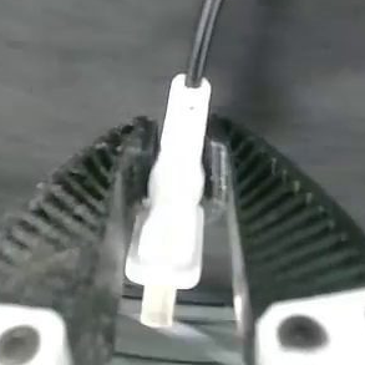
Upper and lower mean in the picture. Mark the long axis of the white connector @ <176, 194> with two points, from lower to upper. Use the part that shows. <157, 326> and <193, 76>
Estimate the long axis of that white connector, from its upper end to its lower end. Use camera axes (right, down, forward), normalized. [-0.14, 0.99, -0.09]
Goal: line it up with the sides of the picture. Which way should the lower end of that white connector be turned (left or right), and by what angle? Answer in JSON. {"turn": "right", "degrees": 8}
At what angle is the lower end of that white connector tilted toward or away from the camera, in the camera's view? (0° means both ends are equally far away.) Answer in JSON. {"direction": "toward", "degrees": 4}
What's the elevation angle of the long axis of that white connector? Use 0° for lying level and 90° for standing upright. 49 degrees.
